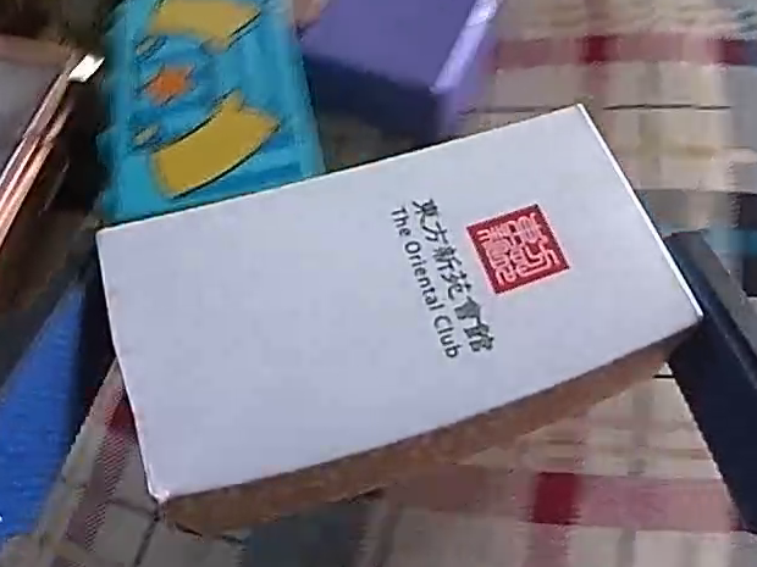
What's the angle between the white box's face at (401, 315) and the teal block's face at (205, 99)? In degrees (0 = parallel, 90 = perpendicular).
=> 5°
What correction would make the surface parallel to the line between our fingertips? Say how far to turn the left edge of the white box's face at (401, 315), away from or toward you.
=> 0°
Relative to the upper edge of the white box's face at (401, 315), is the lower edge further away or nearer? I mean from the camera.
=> Nearer
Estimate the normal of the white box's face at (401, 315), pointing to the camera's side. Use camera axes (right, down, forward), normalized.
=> x=0.00, y=-0.42, z=-0.91
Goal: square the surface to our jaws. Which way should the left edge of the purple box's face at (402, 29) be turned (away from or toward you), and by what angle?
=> Turn it toward me by 4°
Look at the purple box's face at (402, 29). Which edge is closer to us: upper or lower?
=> Lower
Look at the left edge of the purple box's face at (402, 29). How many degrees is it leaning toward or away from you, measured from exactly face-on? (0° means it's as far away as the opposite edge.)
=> Away by 4°
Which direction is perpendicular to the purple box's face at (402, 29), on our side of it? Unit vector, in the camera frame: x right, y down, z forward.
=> x=-0.08, y=-0.43, z=-0.90
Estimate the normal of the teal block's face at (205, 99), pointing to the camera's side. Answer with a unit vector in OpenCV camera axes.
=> x=-0.09, y=-0.44, z=-0.89
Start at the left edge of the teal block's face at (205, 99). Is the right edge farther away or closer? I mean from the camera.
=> Closer
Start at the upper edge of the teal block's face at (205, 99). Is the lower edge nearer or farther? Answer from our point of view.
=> Nearer
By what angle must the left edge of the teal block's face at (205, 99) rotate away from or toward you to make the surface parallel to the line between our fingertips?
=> Turn it toward me by 5°
